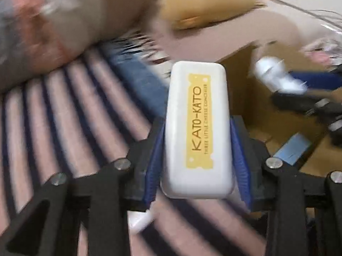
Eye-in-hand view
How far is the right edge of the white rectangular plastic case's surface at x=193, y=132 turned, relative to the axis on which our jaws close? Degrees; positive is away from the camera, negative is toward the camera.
4
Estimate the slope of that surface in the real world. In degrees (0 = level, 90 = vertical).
19 degrees
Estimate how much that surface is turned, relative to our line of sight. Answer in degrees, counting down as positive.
-19
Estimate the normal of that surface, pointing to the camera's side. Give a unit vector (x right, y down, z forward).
x=-0.03, y=-0.35, z=-0.94
